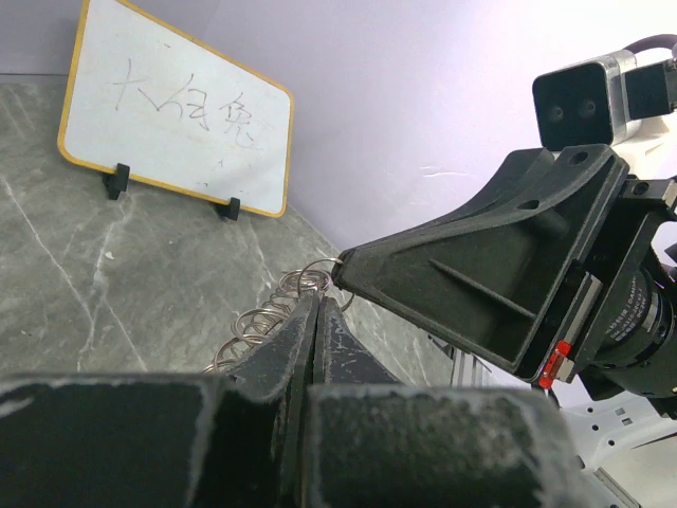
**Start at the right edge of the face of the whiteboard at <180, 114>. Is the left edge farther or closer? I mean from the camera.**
Closer

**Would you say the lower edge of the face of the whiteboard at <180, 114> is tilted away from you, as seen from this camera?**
No

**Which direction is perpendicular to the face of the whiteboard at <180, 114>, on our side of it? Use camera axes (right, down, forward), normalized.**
(0.70, -0.09, -0.71)

